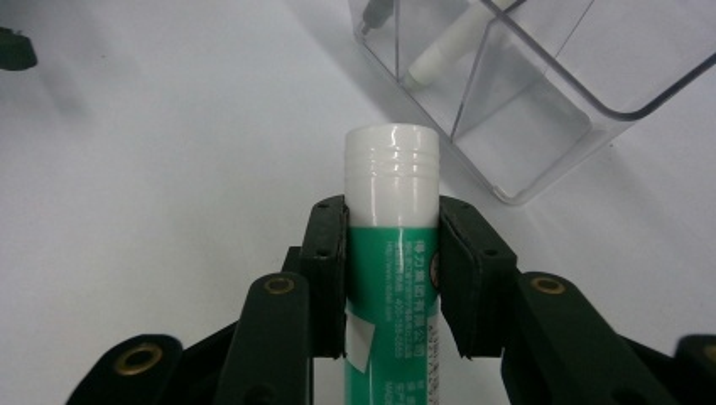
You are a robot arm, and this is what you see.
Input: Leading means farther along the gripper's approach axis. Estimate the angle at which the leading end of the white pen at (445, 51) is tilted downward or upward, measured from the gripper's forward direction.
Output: Down by 12 degrees
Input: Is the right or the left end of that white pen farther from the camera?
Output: Left
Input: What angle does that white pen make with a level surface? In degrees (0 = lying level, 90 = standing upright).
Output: 66 degrees
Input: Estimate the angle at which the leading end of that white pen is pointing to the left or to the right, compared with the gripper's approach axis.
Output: Left by 6 degrees
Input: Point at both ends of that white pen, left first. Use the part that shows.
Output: (404, 86) and (491, 11)
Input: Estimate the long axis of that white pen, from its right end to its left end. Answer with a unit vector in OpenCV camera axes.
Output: (-0.11, -0.11, 0.99)
